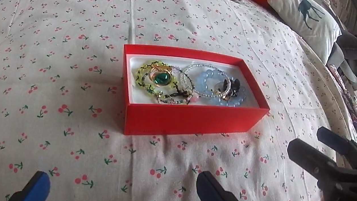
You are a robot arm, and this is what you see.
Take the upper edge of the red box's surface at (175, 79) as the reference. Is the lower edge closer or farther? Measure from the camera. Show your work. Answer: Normal (right, down, forward): (0.30, -0.57, -0.77)
Result: Closer
